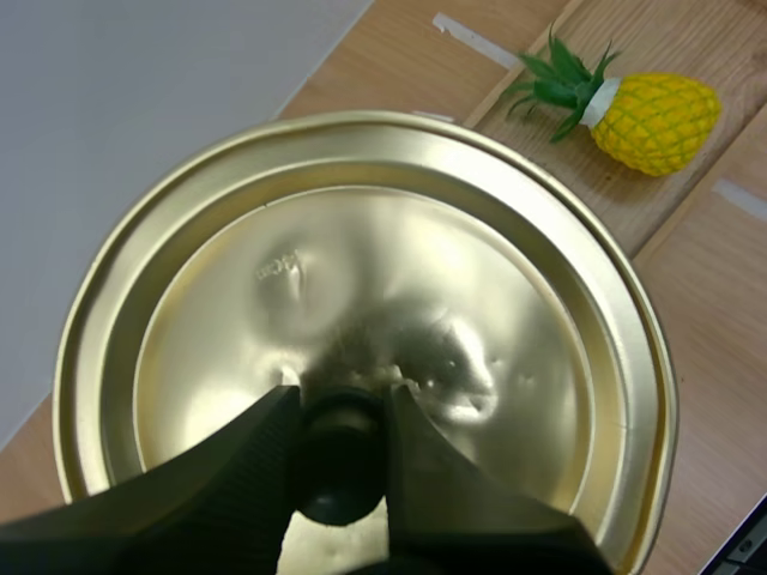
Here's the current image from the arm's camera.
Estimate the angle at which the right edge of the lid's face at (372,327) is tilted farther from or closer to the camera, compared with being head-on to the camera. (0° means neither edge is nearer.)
closer by 6°

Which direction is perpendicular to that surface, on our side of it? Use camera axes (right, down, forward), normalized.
(-0.08, 0.05, -1.00)

